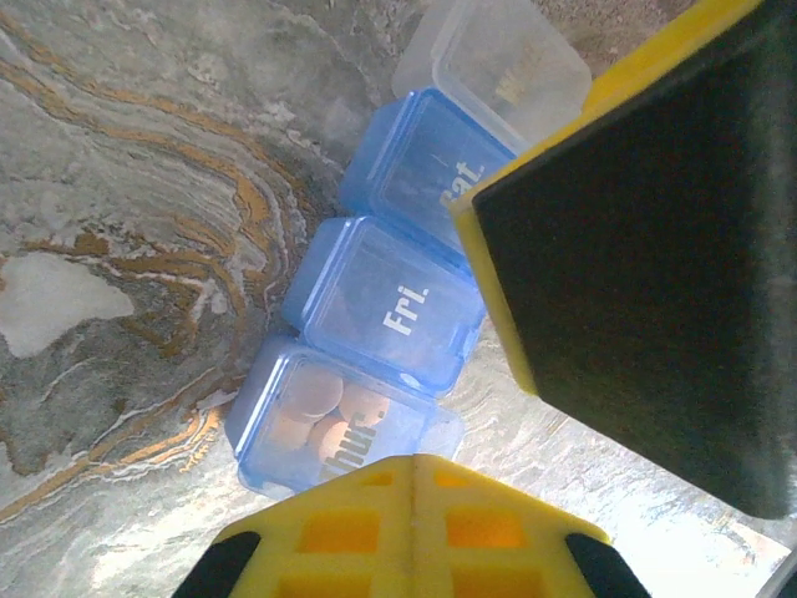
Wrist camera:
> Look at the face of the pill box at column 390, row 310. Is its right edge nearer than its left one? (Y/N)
N
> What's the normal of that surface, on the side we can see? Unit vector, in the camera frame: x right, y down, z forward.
[0.48, 0.15, -0.86]
